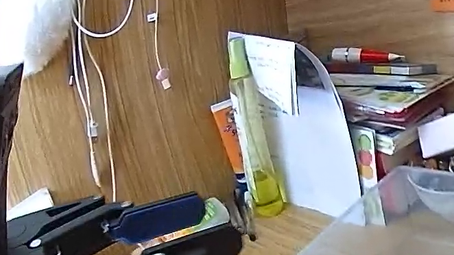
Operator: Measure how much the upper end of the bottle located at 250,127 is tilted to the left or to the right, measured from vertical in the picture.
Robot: 12 deg left.
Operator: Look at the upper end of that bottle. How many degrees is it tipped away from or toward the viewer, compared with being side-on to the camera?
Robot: 16 deg toward.
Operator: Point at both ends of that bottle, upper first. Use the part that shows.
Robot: 236,37 and 272,216
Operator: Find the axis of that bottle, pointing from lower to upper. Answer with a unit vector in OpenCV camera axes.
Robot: x=-0.25, y=-0.94, z=-0.25
